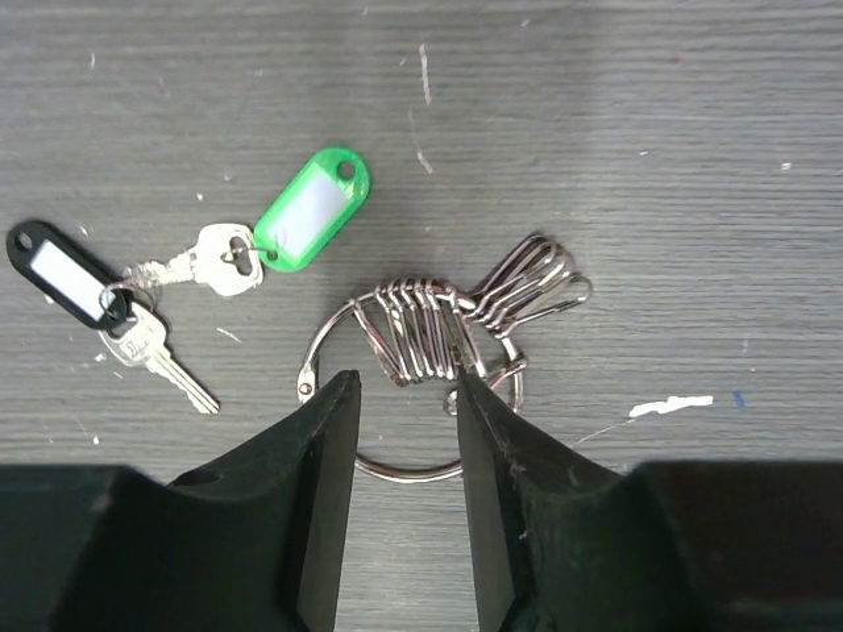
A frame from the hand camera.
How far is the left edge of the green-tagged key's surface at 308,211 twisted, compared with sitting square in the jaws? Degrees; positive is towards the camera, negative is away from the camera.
0
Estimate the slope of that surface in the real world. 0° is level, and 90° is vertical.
2°
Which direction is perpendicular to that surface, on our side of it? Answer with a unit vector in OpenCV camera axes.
[0.01, 0.29, -0.96]
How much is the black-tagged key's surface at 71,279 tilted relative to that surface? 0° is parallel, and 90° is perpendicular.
4°
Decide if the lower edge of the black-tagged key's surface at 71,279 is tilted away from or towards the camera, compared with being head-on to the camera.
away
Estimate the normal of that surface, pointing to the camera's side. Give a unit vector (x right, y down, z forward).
[-0.05, 0.29, -0.96]
